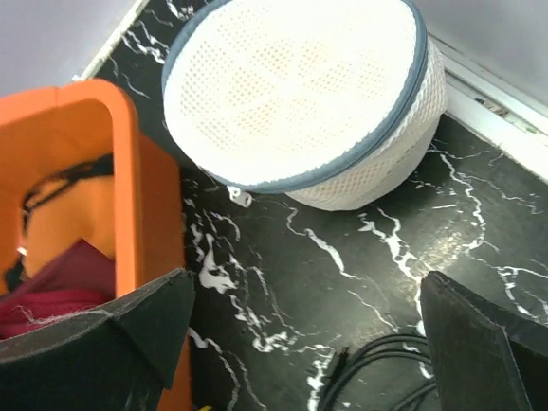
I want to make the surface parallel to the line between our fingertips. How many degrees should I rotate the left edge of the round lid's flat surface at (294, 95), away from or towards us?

Turn it 16° towards us

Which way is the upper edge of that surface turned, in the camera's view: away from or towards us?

Away

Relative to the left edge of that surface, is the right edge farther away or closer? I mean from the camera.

Closer

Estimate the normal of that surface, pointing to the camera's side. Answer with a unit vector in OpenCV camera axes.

x=-0.37, y=-0.38, z=-0.85

